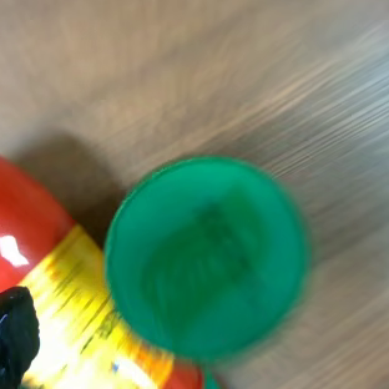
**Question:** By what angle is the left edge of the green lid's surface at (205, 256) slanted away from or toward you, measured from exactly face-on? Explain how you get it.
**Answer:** Normal (right, down, forward): [0.03, 0.06, -1.00]
Result: toward me by 3°

